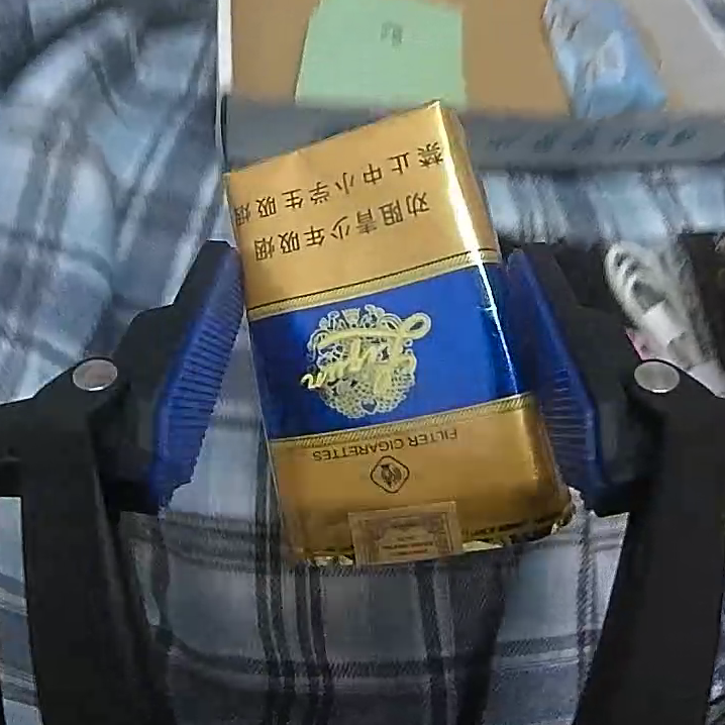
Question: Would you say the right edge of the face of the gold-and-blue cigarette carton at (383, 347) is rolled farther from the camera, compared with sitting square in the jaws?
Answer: Nope.

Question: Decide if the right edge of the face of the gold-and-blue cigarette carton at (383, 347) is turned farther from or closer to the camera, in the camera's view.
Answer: Closer to the camera.

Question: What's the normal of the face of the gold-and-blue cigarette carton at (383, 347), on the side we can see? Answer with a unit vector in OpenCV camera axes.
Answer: [-0.33, 0.03, -0.94]

